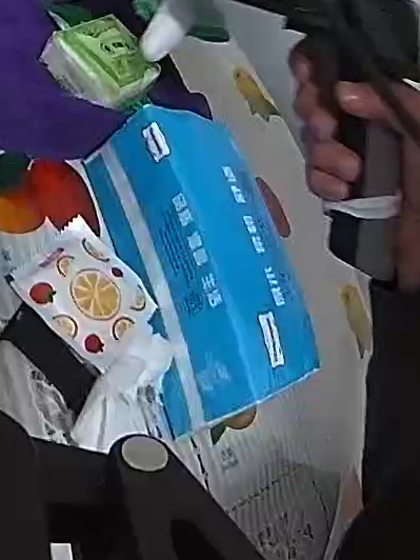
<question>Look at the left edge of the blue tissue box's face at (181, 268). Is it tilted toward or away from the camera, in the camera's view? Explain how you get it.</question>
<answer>Normal (right, down, forward): [-0.53, 0.06, -0.84]
Result: Away.</answer>
